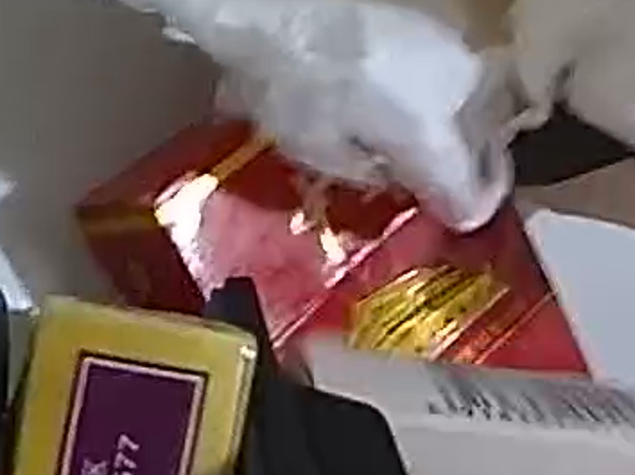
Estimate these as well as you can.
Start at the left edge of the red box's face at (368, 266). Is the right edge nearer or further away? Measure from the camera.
further away
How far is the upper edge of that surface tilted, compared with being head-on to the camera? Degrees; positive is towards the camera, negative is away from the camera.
-3
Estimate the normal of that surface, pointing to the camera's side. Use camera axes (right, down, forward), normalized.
[0.59, -0.06, -0.80]
